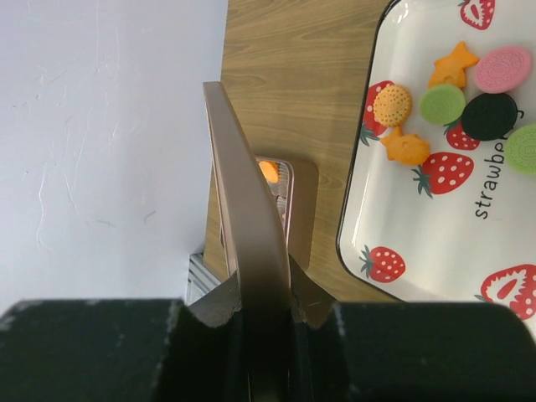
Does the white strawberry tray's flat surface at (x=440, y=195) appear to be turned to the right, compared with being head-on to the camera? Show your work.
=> Normal (right, down, forward): [-0.79, 0.07, -0.61]
Result: no
